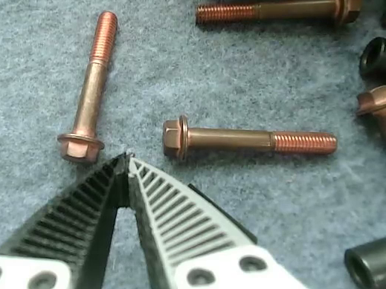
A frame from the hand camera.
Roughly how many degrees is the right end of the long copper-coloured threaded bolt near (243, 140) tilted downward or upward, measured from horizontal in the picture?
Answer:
3 degrees downward
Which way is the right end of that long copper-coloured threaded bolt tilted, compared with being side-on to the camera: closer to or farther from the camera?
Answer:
farther from the camera
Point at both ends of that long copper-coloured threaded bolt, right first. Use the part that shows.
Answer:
(336, 145) and (162, 135)
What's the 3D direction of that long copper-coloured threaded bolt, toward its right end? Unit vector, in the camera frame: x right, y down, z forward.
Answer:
[0.98, 0.05, 0.19]
